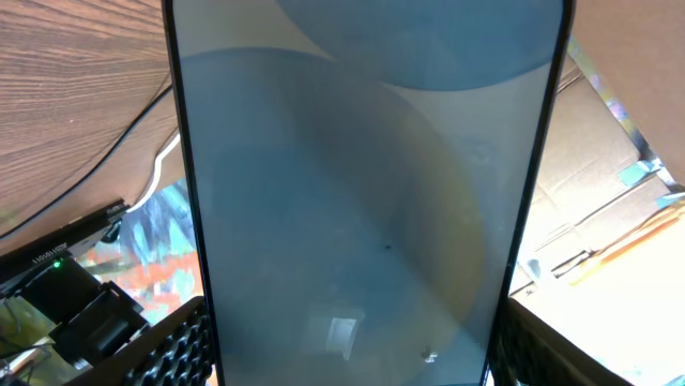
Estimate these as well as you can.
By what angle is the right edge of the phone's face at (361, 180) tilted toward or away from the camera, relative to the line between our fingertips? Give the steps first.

Normal (right, down, forward): x=-0.04, y=0.33, z=-0.94
Line between the fingertips: x=1.00, y=0.01, z=0.00
Result: toward the camera by 2°

